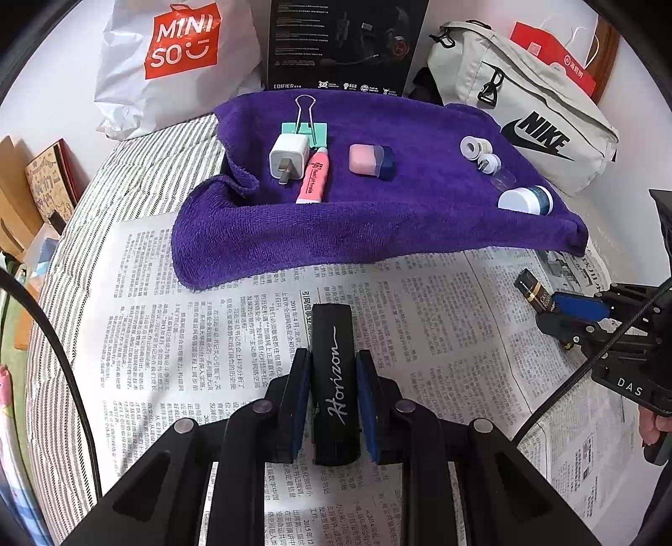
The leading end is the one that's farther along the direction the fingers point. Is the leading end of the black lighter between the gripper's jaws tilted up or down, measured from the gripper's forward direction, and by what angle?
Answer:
up by 43°
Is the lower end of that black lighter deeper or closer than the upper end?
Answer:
closer
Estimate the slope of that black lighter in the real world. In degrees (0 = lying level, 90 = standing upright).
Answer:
3°
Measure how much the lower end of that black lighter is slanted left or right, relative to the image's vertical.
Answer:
right by 4°
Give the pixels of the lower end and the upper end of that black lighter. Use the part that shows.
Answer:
(340, 466) and (328, 303)
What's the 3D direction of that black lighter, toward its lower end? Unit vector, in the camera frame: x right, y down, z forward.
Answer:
(0.07, 0.81, -0.59)
